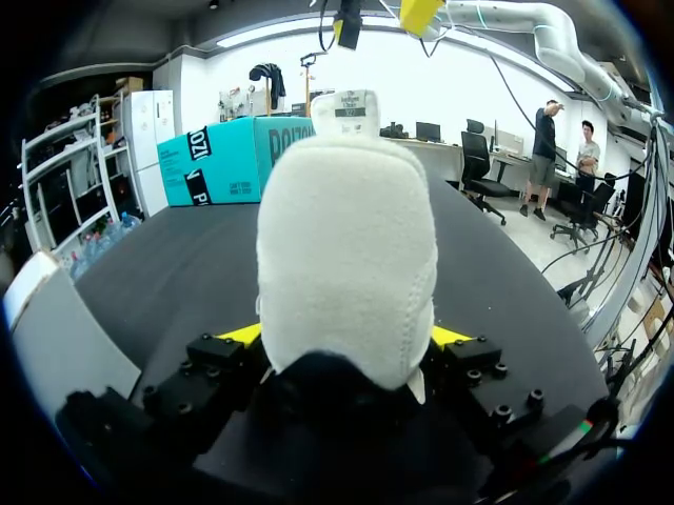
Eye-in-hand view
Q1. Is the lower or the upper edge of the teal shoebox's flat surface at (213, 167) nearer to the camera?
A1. Upper

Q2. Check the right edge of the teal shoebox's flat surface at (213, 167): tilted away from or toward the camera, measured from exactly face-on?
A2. Toward

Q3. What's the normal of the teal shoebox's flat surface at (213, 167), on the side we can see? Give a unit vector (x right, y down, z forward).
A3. [-0.15, 0.54, -0.83]

